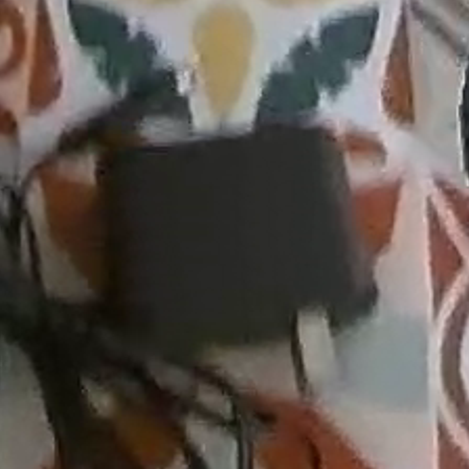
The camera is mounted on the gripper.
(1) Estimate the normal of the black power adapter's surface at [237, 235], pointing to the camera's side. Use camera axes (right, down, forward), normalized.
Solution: x=0.10, y=-0.37, z=-0.92
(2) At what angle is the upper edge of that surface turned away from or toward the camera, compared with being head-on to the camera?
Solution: Away by 22 degrees
